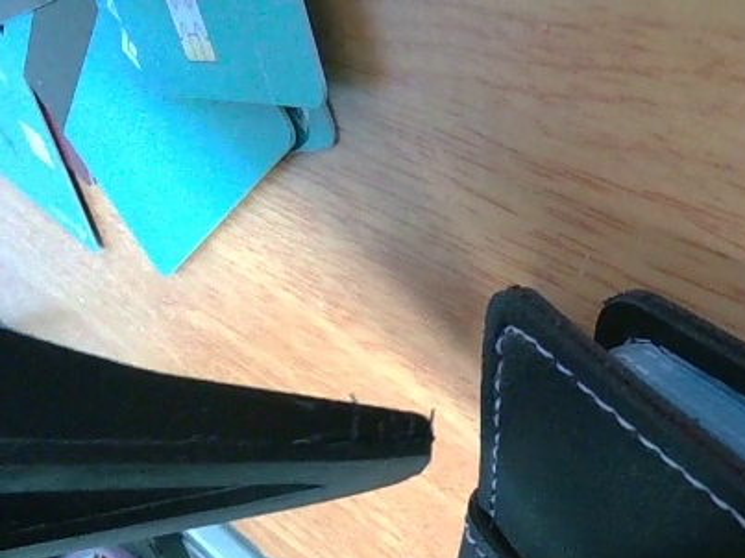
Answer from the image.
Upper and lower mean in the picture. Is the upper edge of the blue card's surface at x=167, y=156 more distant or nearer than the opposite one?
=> Nearer.
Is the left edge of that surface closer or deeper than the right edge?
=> Deeper.
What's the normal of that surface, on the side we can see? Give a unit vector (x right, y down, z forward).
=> [-0.76, 0.44, -0.48]
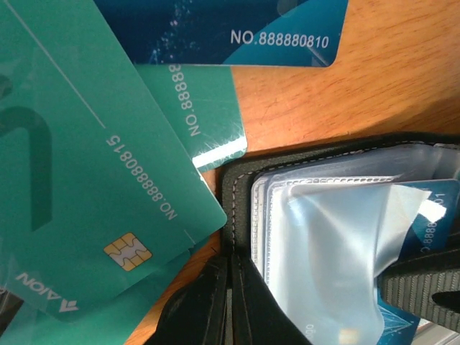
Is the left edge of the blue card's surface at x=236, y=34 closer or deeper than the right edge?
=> Closer.
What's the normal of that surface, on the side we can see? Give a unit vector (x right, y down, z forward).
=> [0.37, 0.44, -0.82]
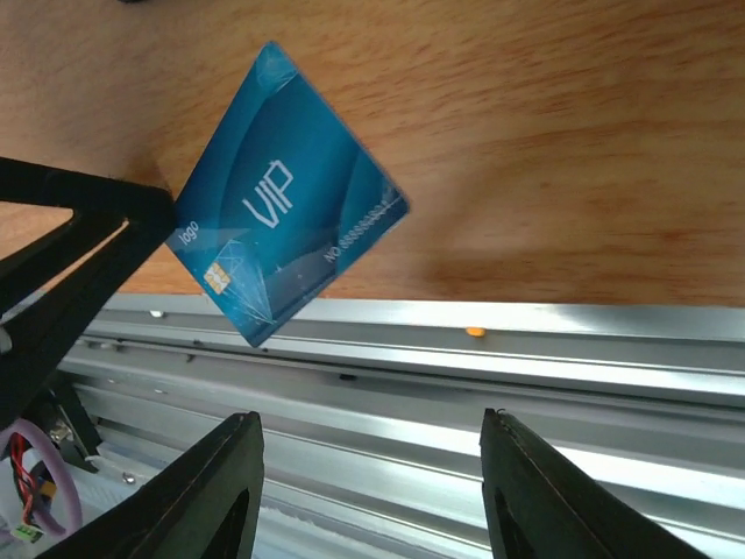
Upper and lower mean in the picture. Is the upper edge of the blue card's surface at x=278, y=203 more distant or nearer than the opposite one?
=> Nearer.
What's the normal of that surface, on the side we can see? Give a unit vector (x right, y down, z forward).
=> [-0.47, 0.41, -0.78]
